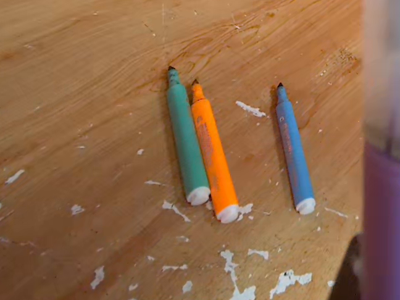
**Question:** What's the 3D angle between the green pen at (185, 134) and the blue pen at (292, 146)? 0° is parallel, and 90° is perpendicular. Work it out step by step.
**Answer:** Ends: upper (171, 66); lower (200, 205)
Axis, lower to upper (right, down, forward): [-0.23, -0.81, 0.54]
Other ends: upper (278, 83); lower (307, 214)
Other axis, lower to upper: [-0.09, -0.82, 0.57]
Result: 8°

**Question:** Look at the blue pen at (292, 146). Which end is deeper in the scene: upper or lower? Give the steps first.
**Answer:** Ends: lower (307, 214); upper (278, 83)
Axis, upper to lower (right, down, forward): [0.09, 0.82, -0.57]
Result: Upper

